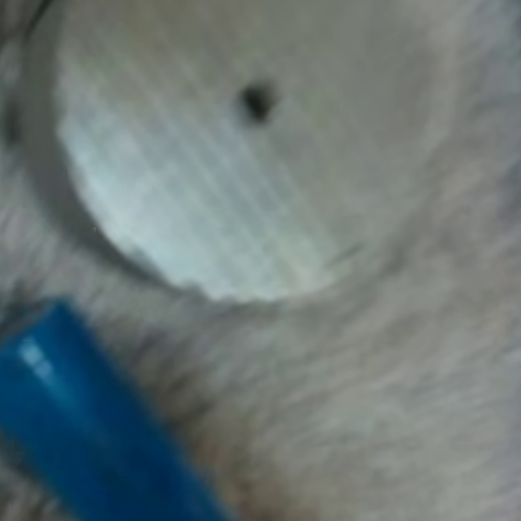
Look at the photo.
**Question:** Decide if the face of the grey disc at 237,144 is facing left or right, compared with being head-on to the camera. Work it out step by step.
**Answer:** Normal (right, down, forward): (0.37, -0.02, -0.93)
Result: right

